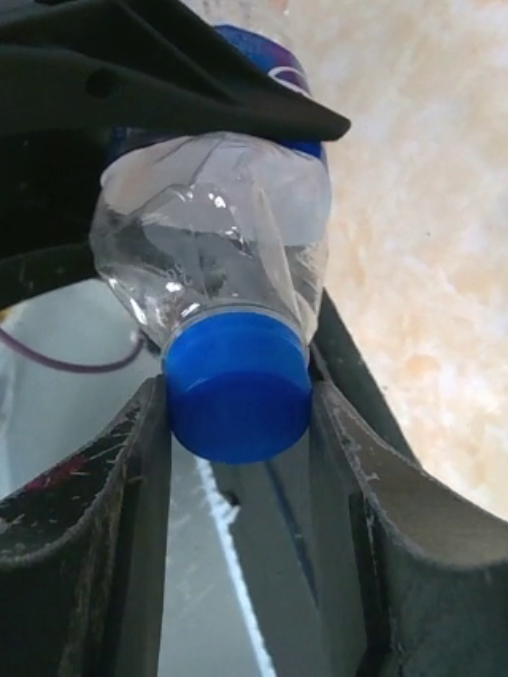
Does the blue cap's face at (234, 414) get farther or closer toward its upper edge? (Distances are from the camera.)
Closer.

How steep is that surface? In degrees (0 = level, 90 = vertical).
69°.

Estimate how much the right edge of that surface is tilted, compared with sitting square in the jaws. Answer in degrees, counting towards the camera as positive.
-4

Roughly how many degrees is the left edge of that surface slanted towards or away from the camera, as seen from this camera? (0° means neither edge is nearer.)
3° towards the camera.

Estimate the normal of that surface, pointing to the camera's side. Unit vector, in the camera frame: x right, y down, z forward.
x=0.07, y=0.52, z=-0.85

